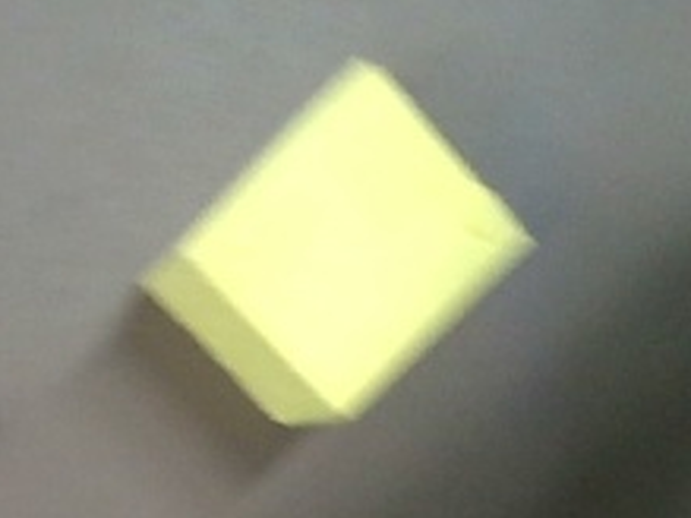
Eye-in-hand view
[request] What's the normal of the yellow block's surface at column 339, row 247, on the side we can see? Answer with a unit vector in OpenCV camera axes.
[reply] x=0.31, y=-0.13, z=-0.94
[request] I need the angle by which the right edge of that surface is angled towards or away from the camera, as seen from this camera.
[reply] 18 degrees away
